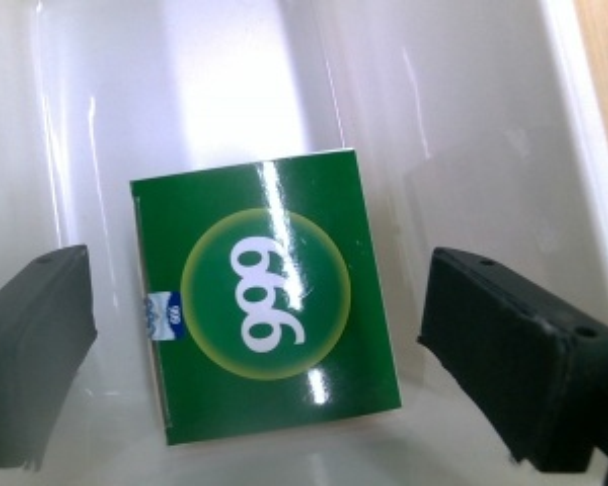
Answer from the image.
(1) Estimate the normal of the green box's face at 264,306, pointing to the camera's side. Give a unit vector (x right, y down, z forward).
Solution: (0.17, -0.08, -0.98)
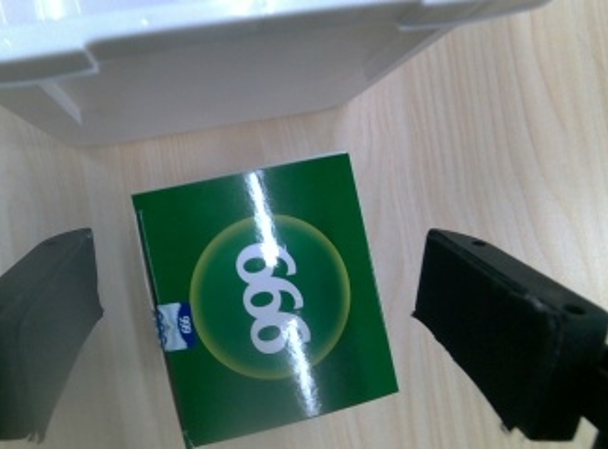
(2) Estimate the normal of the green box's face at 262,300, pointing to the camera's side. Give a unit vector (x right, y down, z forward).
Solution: (0.28, -0.02, -0.96)
